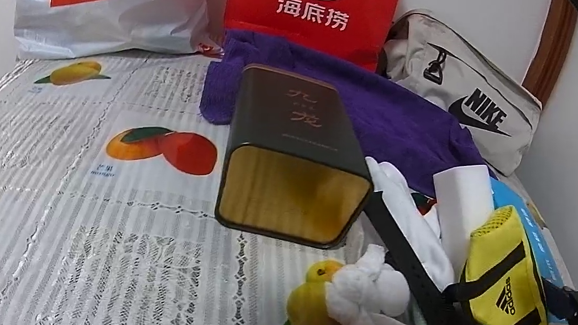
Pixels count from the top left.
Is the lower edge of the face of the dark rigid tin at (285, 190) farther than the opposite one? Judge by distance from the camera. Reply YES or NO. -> YES
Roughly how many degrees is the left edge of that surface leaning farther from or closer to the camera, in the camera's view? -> 0 degrees
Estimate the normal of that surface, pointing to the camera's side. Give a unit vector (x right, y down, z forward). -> (0.01, 0.60, -0.80)
